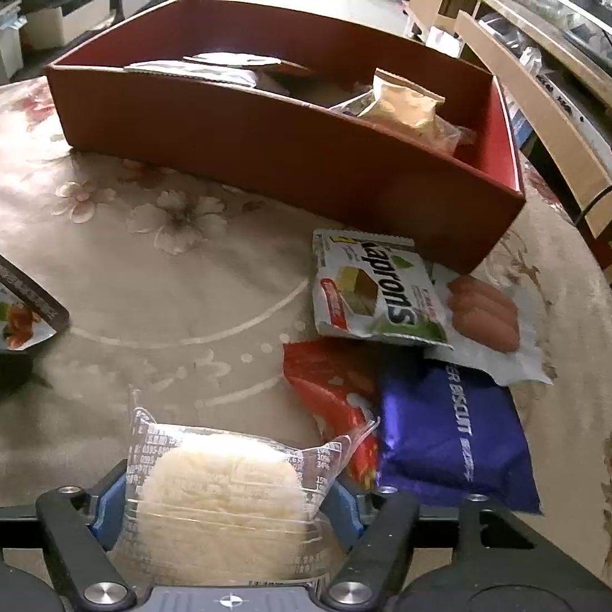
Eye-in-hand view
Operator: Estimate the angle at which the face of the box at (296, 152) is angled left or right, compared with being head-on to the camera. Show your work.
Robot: Normal (right, down, forward): (-0.32, 0.76, -0.56)
Result: Left by 22°.
